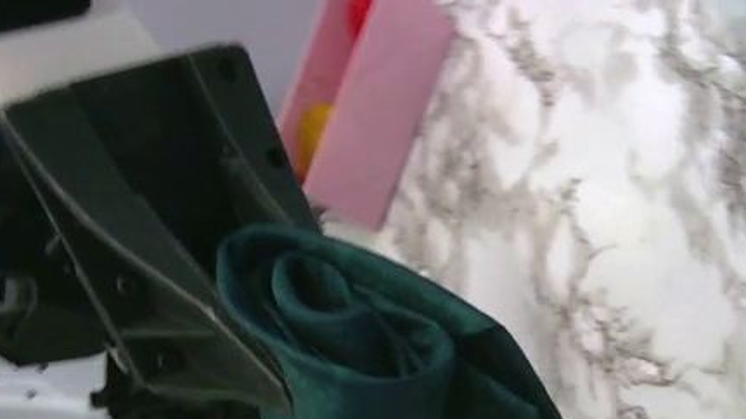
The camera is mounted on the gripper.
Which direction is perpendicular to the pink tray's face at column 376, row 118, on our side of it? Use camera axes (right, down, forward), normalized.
[0.61, 0.18, -0.77]
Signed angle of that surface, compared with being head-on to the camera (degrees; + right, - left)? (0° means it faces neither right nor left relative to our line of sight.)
38
